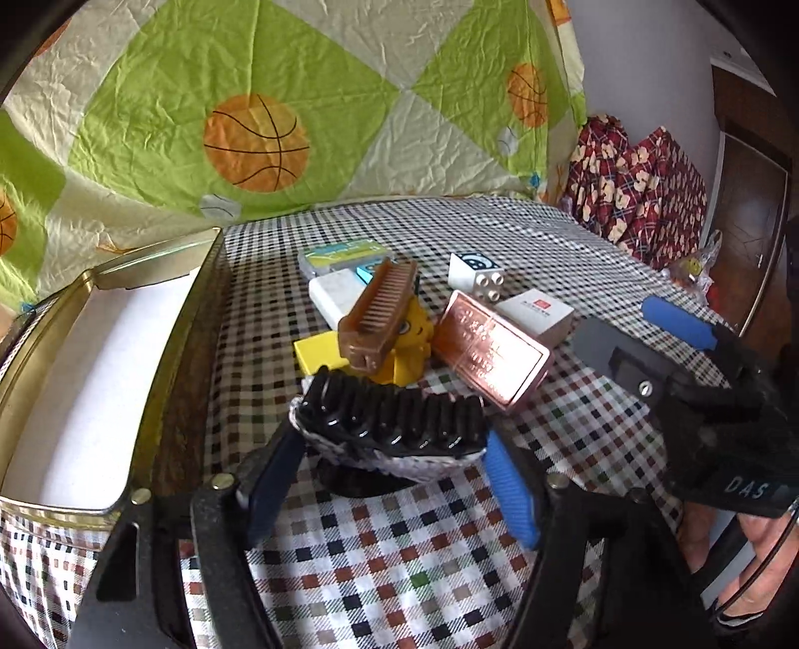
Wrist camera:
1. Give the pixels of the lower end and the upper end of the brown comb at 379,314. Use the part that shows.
352,371 and 406,258
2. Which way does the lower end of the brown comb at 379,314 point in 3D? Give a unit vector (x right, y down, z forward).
x=-0.21, y=0.58, z=-0.78
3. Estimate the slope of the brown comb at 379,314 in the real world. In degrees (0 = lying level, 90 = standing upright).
1°
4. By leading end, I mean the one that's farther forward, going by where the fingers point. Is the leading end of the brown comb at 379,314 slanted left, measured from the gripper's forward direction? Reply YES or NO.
NO
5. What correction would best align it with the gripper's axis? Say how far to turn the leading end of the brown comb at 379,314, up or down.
Turn it down by 25°
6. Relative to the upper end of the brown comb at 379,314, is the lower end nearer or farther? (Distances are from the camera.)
Nearer
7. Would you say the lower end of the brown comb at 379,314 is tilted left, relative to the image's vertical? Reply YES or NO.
YES
